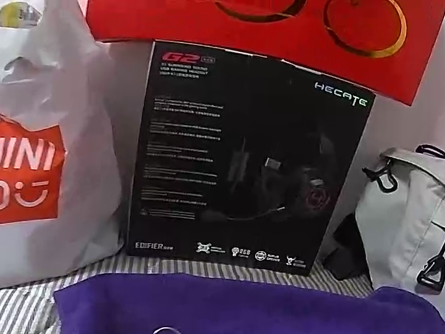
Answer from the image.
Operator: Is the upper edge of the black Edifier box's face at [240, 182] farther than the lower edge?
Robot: No
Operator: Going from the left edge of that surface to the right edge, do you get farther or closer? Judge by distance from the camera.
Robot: Farther
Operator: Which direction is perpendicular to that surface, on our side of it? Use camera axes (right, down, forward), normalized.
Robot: x=0.12, y=0.25, z=-0.96
